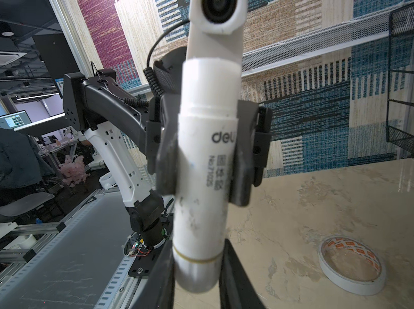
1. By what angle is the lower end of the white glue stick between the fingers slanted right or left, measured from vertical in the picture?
left by 4 degrees
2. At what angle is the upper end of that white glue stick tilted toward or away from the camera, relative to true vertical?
away by 7 degrees
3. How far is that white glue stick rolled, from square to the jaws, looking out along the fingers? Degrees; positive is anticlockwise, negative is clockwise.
-4
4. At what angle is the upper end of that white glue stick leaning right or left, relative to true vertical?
right by 21 degrees
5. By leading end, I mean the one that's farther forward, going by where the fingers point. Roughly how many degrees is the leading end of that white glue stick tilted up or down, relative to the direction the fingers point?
up by 75 degrees
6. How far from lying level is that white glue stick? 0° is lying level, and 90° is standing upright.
68 degrees
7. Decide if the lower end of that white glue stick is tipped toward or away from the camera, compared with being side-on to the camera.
away
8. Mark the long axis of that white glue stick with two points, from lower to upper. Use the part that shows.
x=194, y=292 and x=213, y=58
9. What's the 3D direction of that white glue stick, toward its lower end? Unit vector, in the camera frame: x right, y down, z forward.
[-0.08, 0.98, 0.21]
